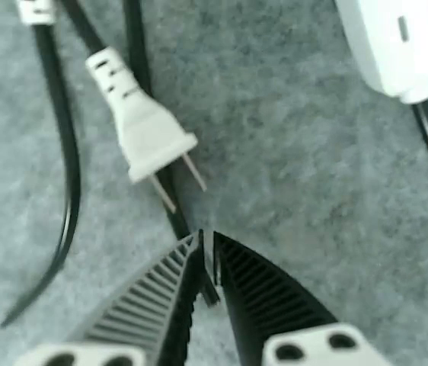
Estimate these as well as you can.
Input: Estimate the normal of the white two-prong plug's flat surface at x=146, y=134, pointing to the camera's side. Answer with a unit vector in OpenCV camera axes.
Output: (-0.01, 0.21, -0.98)
